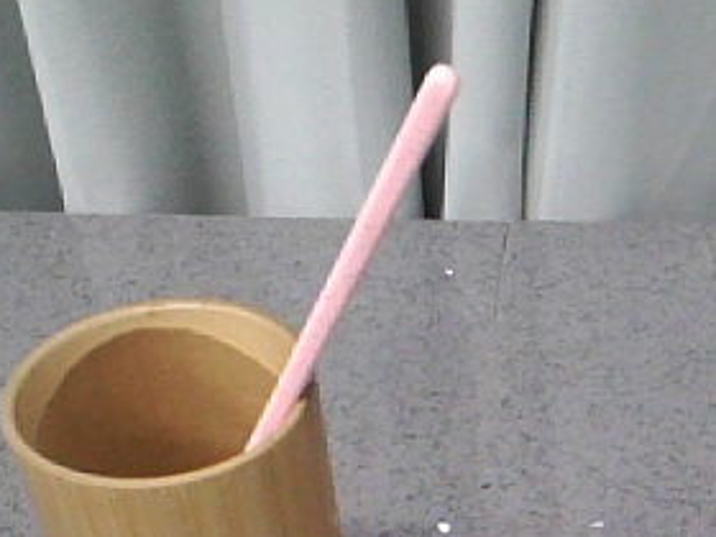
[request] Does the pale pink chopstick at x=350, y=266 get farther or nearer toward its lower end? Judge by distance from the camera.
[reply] Farther.
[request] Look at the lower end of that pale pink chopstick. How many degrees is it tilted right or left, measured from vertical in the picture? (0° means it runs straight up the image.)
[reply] Left by 27°.
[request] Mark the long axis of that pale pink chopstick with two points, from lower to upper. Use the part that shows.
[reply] x=254, y=455 and x=449, y=67
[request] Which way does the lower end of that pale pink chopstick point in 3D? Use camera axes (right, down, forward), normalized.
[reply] x=-0.40, y=0.75, z=0.53
